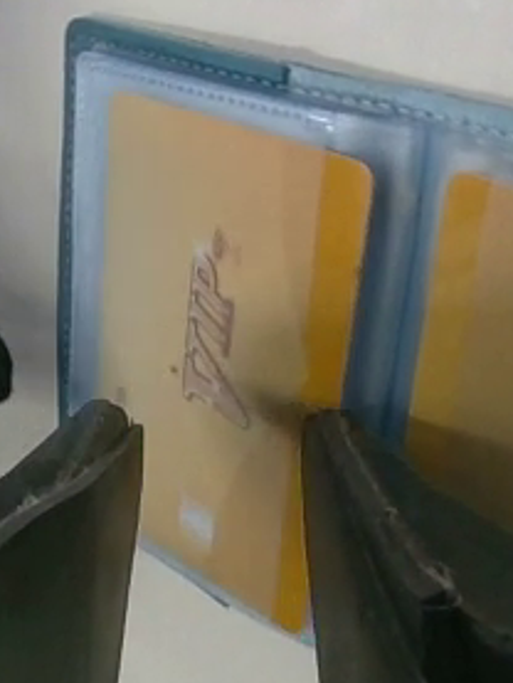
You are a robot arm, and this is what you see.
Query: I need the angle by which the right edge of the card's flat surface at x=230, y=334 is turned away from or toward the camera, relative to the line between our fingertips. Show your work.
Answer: Normal (right, down, forward): x=-0.66, y=0.24, z=-0.71
Line between the fingertips: x=1.00, y=0.01, z=0.02
Result: 43 degrees toward.
